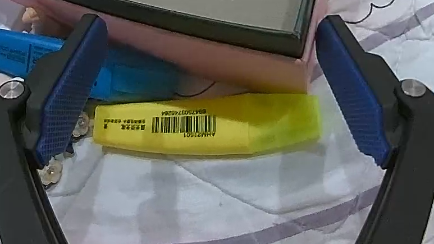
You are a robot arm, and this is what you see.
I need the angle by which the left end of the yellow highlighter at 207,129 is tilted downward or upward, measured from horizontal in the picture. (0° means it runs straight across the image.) Downward by 3 deg.
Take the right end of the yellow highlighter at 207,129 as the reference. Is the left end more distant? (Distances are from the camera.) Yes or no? Yes.
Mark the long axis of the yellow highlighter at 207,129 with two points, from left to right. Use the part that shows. 92,128 and 322,115
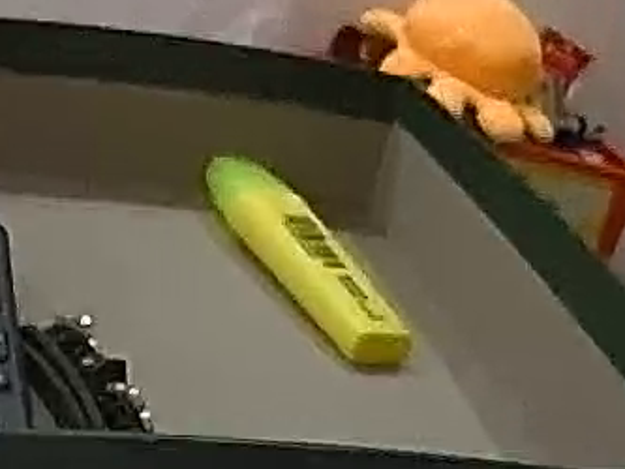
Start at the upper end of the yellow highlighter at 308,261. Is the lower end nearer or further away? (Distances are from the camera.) Nearer.
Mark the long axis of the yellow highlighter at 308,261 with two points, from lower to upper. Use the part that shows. 398,368 and 215,158
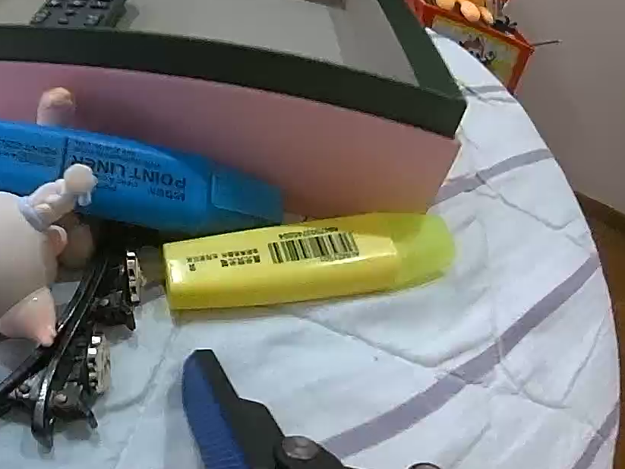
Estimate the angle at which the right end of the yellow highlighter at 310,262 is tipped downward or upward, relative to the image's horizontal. Upward by 8 deg.
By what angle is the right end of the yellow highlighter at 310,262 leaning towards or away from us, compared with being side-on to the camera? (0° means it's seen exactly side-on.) Away from us by 25 deg.
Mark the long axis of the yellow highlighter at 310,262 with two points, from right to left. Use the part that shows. 453,239 and 165,281
